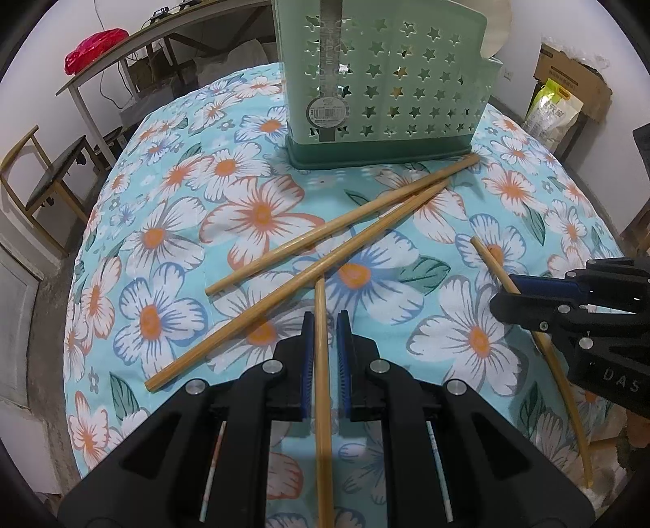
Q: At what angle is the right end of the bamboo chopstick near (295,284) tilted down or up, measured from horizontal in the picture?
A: 35 deg up
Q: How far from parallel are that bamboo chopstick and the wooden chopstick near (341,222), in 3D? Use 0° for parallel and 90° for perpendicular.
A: 6 deg
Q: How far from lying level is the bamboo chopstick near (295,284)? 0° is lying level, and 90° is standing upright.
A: 0 deg
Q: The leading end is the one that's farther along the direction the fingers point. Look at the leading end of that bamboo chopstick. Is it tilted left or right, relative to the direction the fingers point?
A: Right
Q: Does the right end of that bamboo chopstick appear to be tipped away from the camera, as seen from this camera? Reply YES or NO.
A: YES
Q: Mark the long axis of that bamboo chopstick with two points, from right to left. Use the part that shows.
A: (447,179) and (145,387)
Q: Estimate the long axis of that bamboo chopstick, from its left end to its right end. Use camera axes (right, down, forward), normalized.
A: x=0.79, y=-0.54, z=0.29
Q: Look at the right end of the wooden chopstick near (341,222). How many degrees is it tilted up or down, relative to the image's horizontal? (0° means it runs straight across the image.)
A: 27 deg up
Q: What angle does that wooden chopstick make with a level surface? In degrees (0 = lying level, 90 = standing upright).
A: 0 deg
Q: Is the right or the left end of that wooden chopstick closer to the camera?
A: Left
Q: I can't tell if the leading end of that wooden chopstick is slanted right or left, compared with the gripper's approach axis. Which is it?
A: Right
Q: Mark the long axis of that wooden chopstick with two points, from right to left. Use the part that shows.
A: (479,157) and (205,294)
